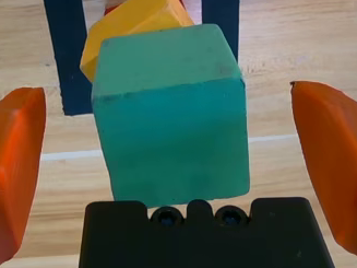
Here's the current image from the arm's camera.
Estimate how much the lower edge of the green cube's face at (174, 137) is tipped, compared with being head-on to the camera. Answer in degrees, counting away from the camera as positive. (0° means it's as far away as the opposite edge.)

31

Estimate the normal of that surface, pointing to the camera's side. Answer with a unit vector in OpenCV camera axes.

(0.11, 0.50, -0.86)

